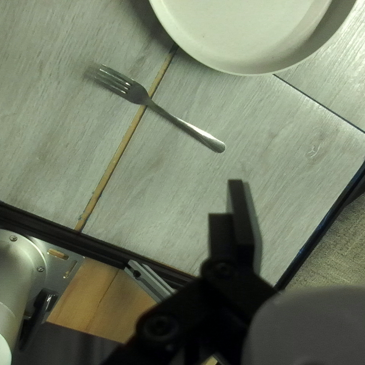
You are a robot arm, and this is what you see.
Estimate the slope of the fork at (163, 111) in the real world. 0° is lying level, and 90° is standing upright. 0°
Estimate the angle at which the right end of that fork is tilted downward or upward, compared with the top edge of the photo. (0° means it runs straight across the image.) downward by 32°
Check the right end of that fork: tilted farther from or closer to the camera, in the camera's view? farther from the camera
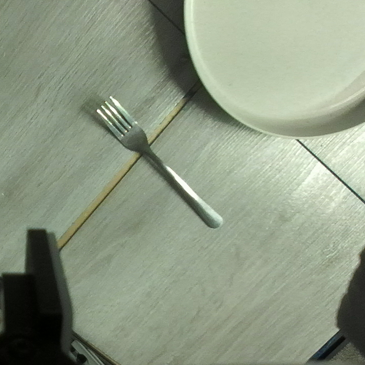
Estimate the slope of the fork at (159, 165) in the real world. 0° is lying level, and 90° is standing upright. 1°
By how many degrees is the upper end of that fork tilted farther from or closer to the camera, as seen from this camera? closer to the camera by 18°
